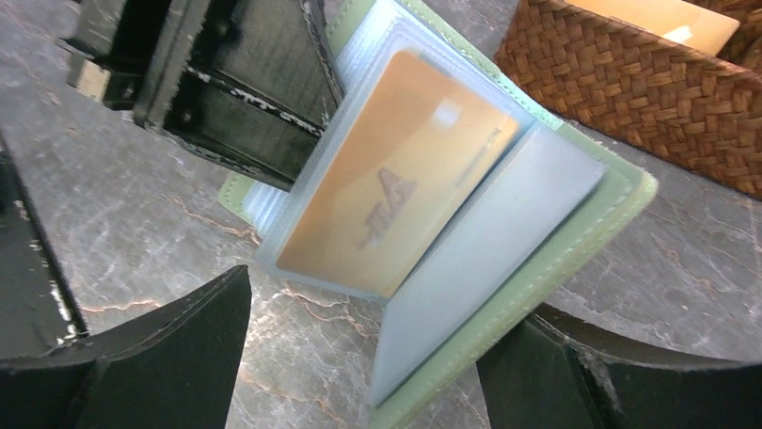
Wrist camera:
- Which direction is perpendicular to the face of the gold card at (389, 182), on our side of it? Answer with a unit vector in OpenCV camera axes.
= x=0.28, y=0.49, z=-0.83
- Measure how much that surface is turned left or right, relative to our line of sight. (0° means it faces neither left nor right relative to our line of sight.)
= Right by 19 deg.
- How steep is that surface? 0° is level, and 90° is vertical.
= 56 deg.
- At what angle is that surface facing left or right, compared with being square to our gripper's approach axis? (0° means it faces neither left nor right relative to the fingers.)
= Right by 14 deg.
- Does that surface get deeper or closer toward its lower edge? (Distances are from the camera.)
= Deeper.
